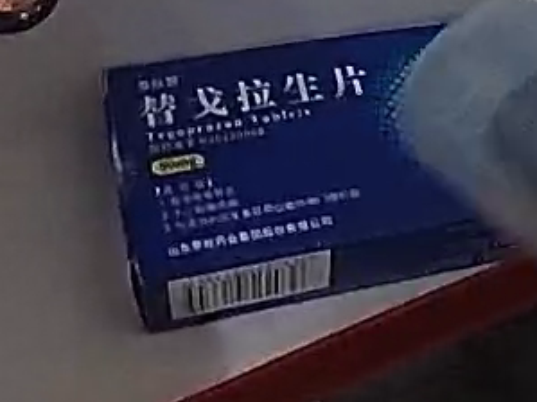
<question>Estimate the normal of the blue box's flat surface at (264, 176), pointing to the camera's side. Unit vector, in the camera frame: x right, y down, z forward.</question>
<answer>[0.00, -0.60, -0.80]</answer>
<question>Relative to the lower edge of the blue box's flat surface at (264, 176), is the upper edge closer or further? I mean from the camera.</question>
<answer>Further.</answer>
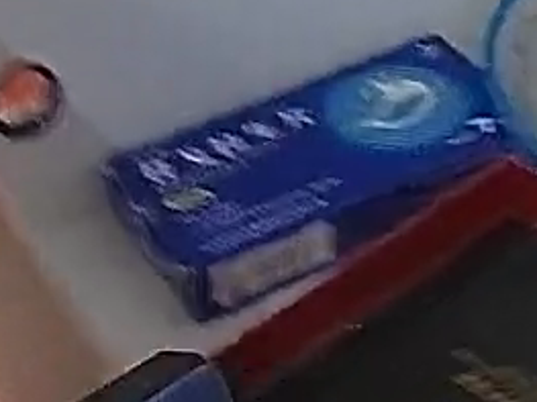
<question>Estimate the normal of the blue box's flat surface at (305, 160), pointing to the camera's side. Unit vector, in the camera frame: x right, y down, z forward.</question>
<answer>[-0.11, -0.74, -0.66]</answer>
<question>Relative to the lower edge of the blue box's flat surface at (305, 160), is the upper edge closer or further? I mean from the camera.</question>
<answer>Further.</answer>
